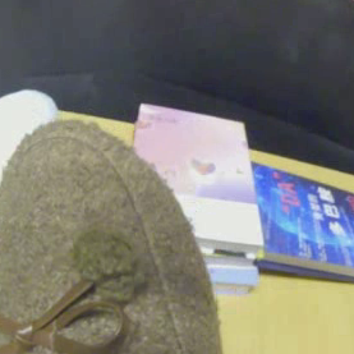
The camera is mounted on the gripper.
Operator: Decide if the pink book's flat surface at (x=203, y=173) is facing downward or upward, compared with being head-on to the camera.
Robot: up
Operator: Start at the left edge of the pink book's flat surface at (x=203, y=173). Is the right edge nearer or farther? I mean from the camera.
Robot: farther
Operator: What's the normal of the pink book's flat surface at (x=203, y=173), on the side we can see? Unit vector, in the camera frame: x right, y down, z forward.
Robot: [0.22, -0.71, -0.66]
